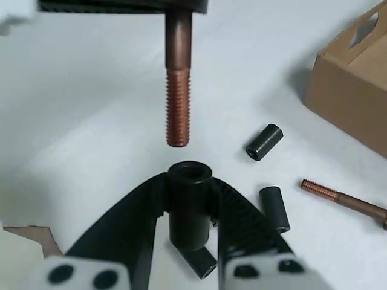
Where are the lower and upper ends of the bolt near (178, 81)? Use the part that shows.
(178, 146) and (179, 9)
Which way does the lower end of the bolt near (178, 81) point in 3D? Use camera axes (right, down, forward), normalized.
[-0.03, 0.94, 0.35]
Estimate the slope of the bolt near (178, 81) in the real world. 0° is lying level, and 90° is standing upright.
52 degrees.
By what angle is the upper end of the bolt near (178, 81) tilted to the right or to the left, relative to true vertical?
16 degrees right.
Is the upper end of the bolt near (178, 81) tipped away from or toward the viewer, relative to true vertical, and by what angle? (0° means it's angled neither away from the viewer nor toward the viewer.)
36 degrees away.
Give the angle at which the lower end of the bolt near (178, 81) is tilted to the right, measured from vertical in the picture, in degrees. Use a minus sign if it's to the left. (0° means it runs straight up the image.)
-1
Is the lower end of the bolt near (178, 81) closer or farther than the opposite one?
Farther.
